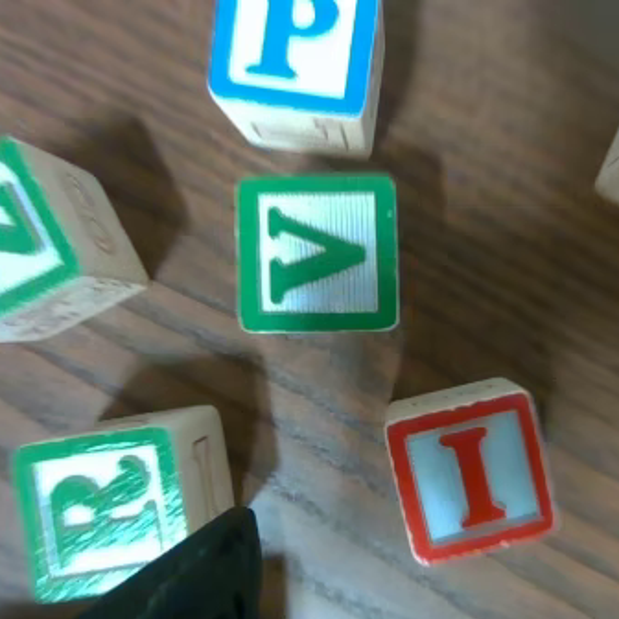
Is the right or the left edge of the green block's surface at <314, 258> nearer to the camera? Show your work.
Normal (right, down, forward): x=-0.16, y=-0.02, z=-0.99
Result: The right edge

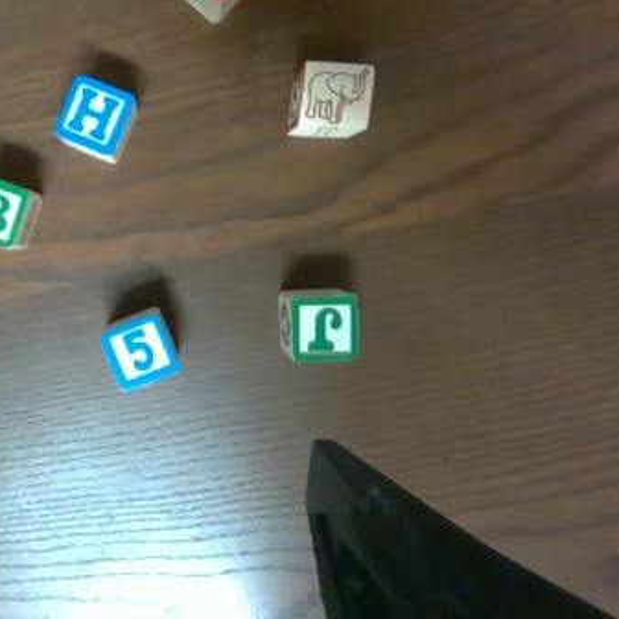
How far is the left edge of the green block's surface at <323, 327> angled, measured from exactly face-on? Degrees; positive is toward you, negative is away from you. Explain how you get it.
Normal (right, down, forward): x=0.22, y=0.09, z=-0.97
Result: 14

